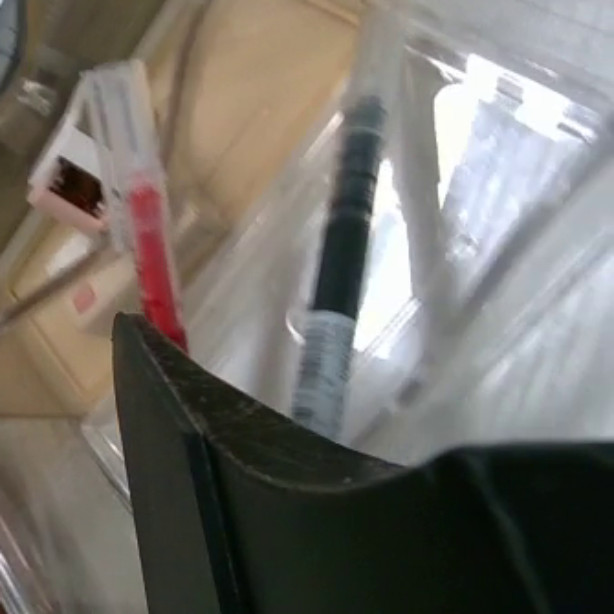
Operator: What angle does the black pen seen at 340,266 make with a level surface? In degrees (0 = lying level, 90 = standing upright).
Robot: 19 deg
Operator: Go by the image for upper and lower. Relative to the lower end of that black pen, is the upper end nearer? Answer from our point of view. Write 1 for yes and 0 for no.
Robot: 0
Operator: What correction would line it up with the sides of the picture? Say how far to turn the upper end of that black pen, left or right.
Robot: Turn it 10 deg left
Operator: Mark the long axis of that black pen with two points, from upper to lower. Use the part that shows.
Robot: 369,95 and 311,433
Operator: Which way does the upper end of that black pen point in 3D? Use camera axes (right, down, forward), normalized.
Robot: [0.17, -0.89, 0.42]
